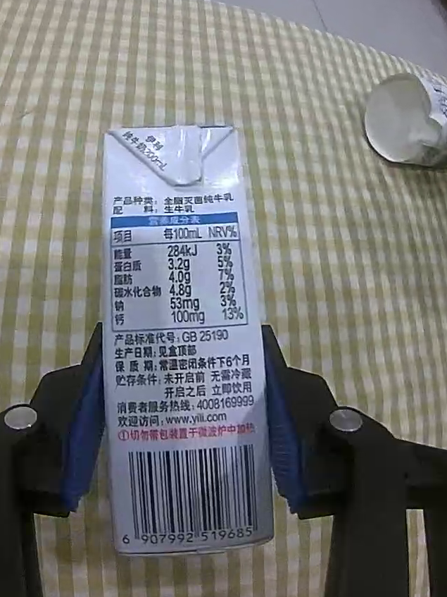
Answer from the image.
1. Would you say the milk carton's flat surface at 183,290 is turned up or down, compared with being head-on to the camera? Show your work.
Normal (right, down, forward): x=0.18, y=-0.19, z=-0.97
Result: Up
